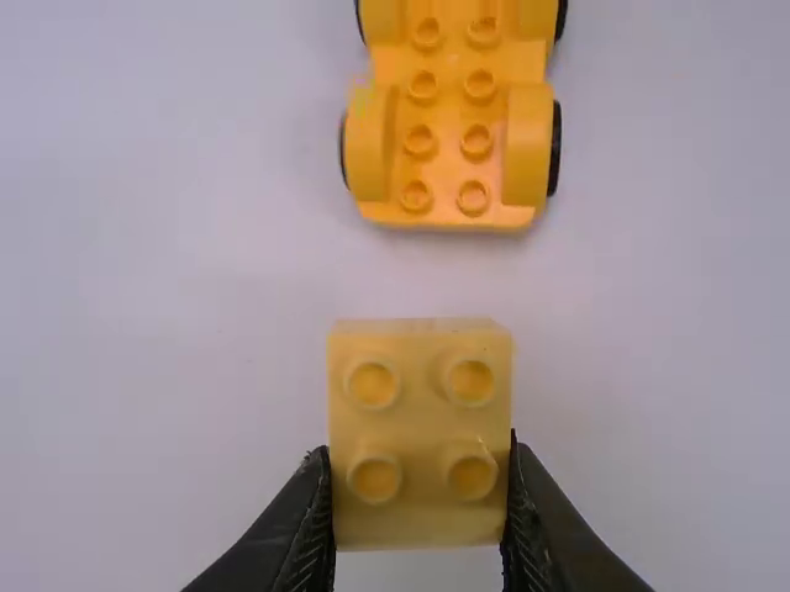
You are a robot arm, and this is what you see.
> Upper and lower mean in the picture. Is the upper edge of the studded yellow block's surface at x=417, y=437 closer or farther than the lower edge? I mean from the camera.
Closer.
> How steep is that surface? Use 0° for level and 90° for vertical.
14 degrees.
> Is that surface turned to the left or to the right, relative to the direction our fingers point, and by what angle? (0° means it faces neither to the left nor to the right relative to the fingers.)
To the right by 1 degree.
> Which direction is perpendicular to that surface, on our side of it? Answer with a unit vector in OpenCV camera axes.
[-0.01, 0.08, -1.00]
